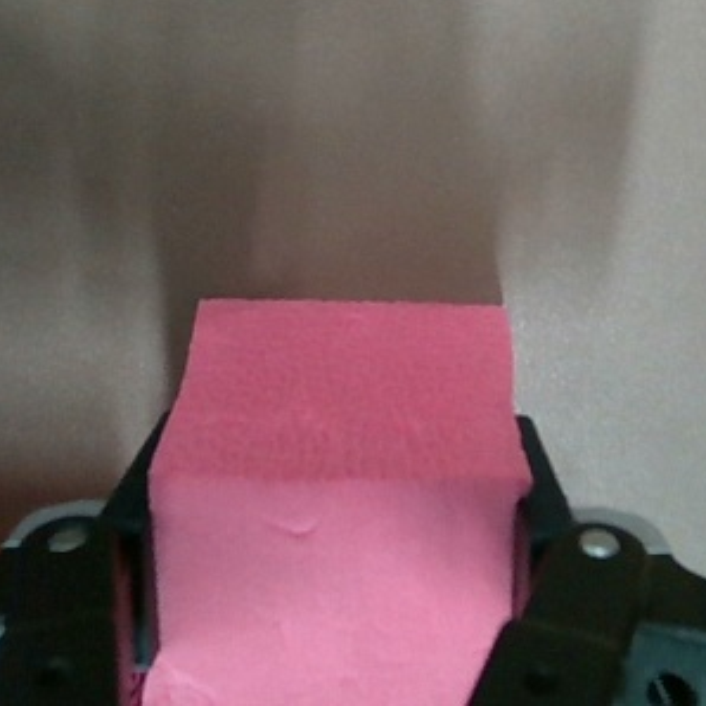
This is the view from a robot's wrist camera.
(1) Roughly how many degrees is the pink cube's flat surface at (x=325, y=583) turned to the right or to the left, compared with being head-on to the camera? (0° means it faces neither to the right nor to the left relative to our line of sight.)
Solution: 1 degree to the left
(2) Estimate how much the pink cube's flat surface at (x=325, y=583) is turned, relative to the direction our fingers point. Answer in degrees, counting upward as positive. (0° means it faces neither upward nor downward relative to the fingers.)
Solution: -5
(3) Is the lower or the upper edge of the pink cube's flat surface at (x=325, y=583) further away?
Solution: the lower edge
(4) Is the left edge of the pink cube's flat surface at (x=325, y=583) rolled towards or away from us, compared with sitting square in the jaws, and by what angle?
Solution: 3 degrees towards us
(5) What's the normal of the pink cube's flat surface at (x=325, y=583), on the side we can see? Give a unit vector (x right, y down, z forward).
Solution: (0.00, 0.39, -0.92)
